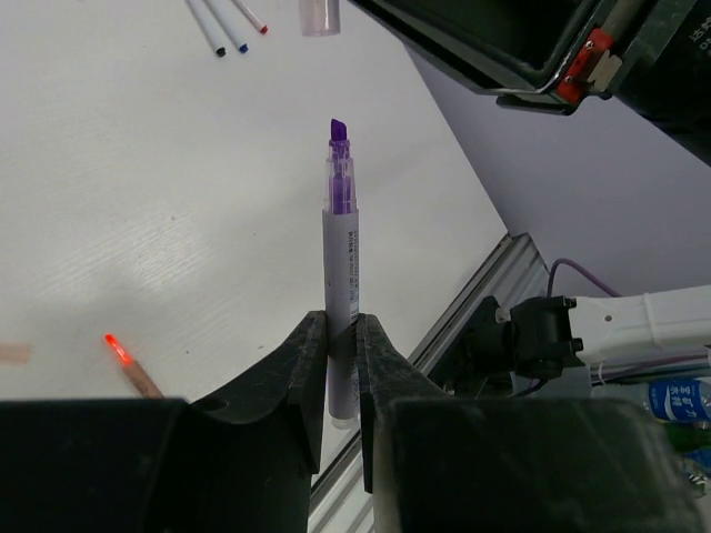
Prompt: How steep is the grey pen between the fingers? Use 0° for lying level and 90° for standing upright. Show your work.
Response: Ends: upper column 340, row 119; lower column 342, row 428
Axis, lower to upper (right, down, forward): [0.00, -0.96, -0.29]
Up: [0.64, -0.28, -0.72]
Result: 28°.

